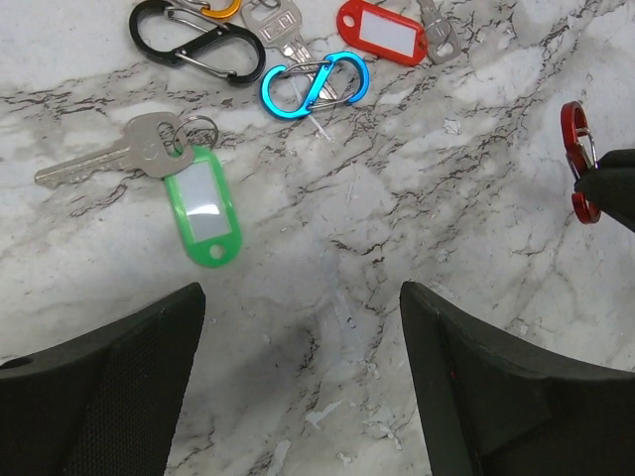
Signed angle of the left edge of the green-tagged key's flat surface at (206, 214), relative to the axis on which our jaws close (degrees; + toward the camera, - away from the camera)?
25
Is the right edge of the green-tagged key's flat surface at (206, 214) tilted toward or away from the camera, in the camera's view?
away
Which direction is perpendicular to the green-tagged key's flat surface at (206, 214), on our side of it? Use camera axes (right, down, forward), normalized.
[0.42, 0.03, -0.91]
